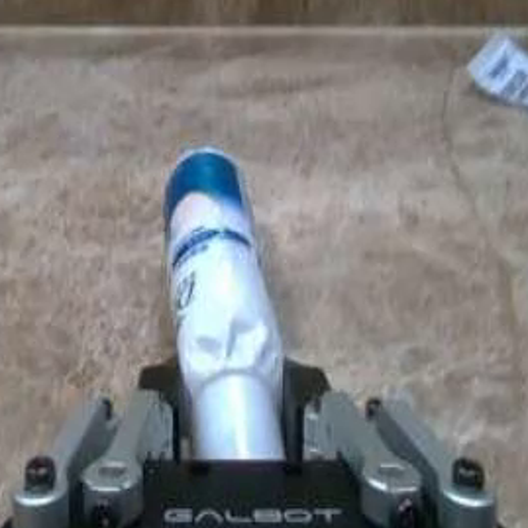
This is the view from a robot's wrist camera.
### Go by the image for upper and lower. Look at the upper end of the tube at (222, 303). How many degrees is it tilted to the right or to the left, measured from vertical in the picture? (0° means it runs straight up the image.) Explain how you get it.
Ends: upper (199, 147); lower (246, 468)
Result: 8° to the left

